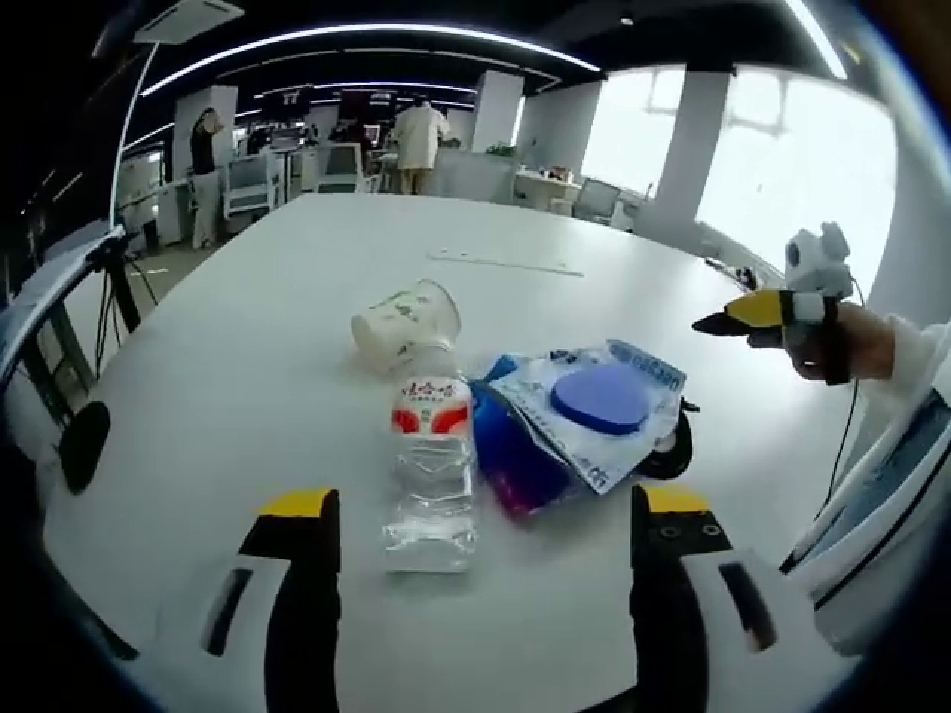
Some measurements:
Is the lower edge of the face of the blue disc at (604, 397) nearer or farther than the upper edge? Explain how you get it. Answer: Normal (right, down, forward): x=0.22, y=-0.84, z=-0.50
Result: nearer
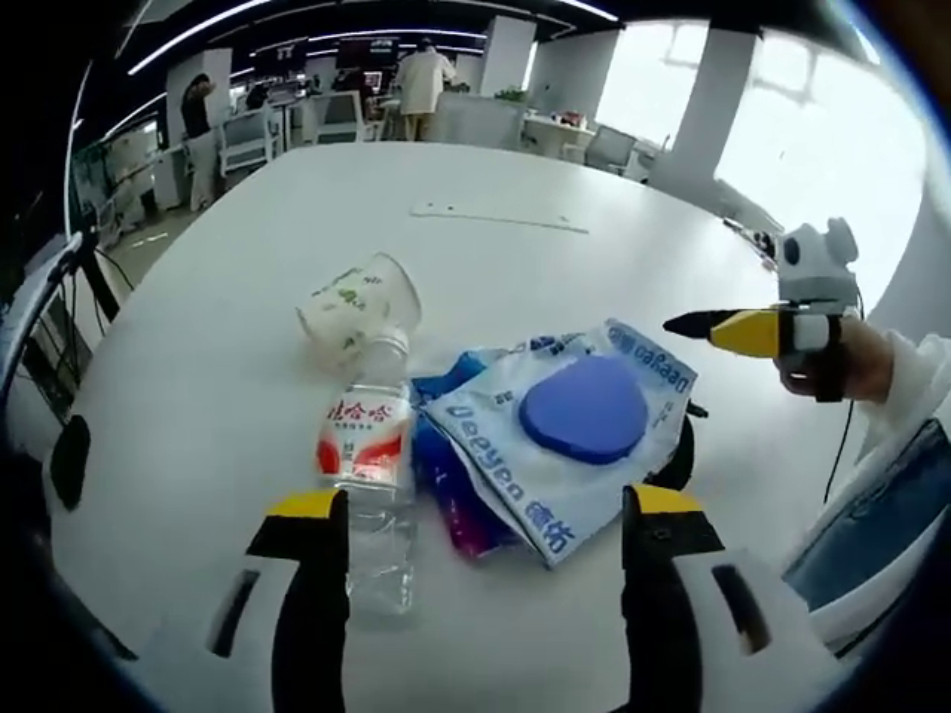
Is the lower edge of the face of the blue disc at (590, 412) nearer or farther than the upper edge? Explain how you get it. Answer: Normal (right, down, forward): x=0.21, y=-0.74, z=-0.64
Result: nearer
